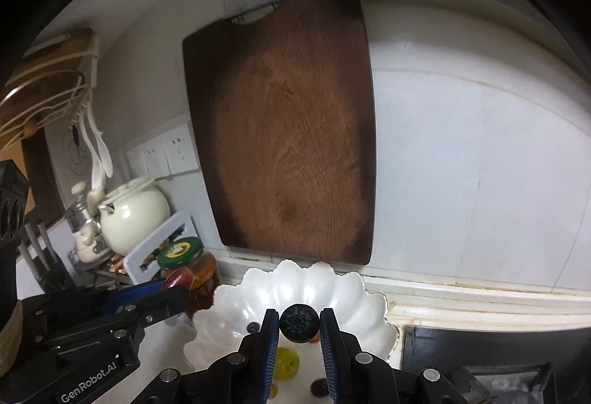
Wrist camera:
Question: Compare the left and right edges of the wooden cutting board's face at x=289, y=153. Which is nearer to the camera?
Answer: Right

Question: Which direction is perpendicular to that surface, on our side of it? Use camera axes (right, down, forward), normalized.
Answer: x=-0.38, y=0.38, z=-0.85

